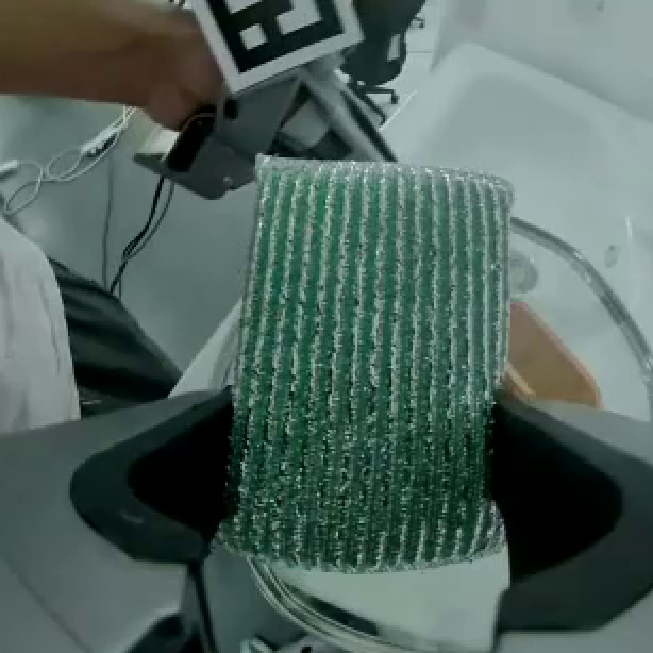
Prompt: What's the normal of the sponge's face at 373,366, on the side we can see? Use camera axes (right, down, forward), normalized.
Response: (-0.09, -0.04, -0.99)

